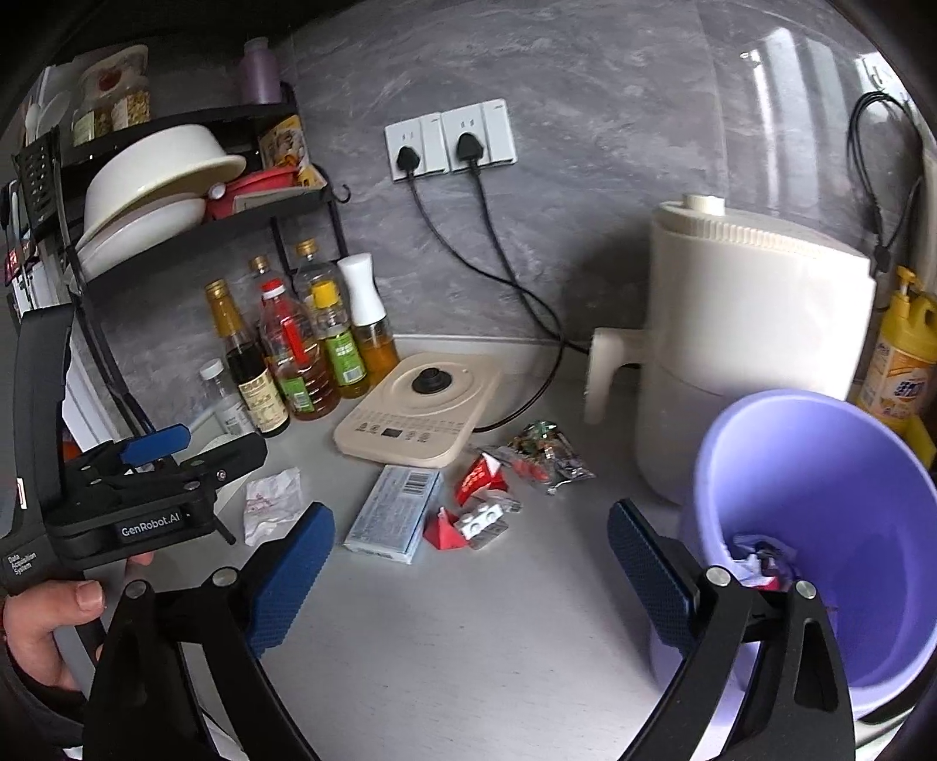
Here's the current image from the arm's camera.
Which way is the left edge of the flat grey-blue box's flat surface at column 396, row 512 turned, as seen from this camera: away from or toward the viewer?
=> away
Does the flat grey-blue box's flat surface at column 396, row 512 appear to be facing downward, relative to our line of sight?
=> nope
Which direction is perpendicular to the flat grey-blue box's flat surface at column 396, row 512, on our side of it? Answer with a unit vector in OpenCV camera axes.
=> (-0.14, -0.84, -0.52)
